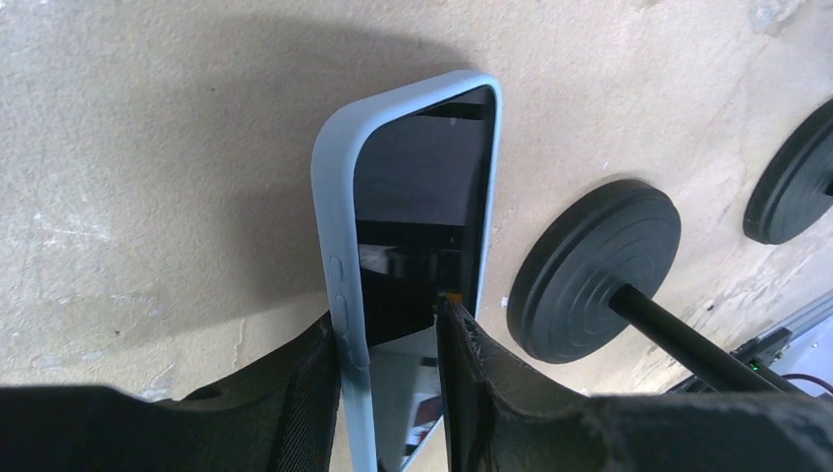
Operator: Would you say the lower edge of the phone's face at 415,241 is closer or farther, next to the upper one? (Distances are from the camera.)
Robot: Farther.
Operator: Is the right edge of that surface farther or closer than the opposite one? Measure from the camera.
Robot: Farther.
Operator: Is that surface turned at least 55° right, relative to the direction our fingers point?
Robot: No.
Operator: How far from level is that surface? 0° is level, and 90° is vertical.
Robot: 12°.
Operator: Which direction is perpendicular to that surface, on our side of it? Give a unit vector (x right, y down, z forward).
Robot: x=0.59, y=0.33, z=-0.73
